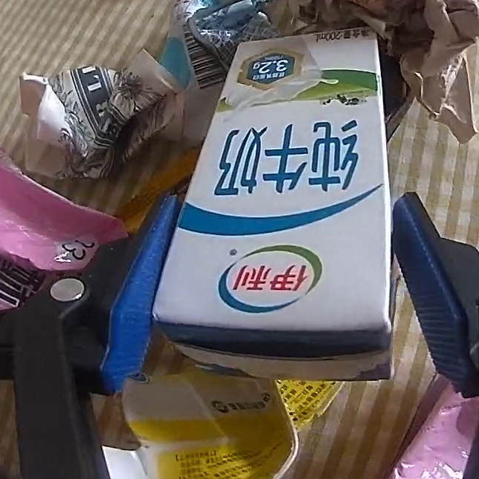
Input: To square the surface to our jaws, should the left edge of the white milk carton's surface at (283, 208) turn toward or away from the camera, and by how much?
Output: turn it toward the camera by 11 deg
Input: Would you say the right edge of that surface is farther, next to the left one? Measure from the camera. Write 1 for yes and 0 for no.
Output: 0
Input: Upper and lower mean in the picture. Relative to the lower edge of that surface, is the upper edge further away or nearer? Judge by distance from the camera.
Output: further away
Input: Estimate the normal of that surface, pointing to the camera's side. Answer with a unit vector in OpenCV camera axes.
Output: x=-0.25, y=-0.57, z=-0.78
